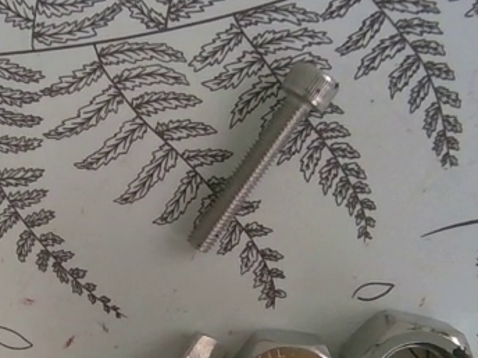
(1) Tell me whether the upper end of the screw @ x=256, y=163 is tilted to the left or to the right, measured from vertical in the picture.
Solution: right
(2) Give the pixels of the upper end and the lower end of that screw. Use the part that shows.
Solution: x=321, y=70 and x=196, y=248
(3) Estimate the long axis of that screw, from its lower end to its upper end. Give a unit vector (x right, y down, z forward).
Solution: (0.57, -0.82, -0.02)
